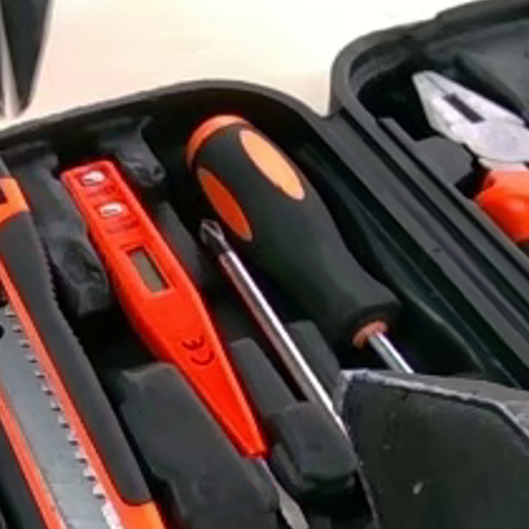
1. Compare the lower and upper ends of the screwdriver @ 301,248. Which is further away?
The upper end.
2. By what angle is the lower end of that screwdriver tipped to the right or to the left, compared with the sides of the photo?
39° to the right.
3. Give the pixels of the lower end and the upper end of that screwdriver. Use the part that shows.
403,375 and 201,125
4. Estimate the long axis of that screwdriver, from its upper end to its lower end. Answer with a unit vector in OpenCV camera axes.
(0.51, 0.68, -0.52)
